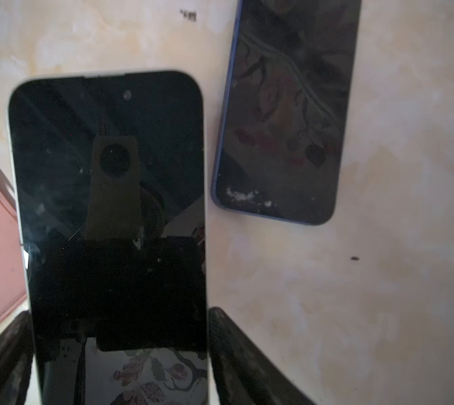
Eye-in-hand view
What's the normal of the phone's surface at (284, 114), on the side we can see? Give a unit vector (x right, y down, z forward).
[0.34, -0.02, -0.94]
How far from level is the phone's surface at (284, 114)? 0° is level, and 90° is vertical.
2°.
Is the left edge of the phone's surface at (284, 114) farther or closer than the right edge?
Closer.
